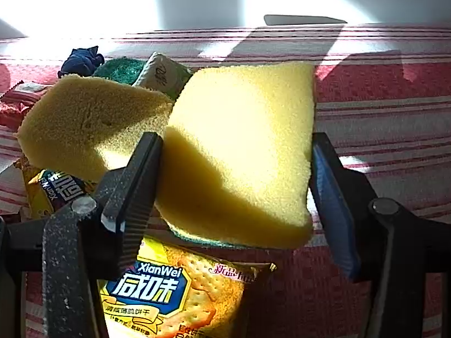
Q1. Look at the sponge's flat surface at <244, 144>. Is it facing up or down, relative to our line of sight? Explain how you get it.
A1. Normal (right, down, forward): (-0.16, -0.44, -0.89)
Result: up

